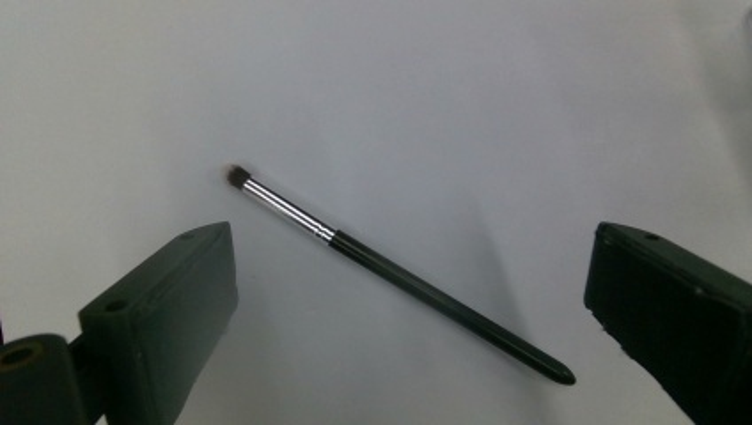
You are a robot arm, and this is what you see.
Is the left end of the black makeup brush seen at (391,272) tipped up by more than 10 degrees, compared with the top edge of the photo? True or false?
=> True.
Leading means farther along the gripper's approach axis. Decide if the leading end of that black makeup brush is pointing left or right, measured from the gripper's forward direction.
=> Left.
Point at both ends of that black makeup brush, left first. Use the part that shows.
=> (226,173) and (574,382)
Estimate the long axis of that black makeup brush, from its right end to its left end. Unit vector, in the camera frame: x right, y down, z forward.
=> (-0.86, -0.50, 0.11)
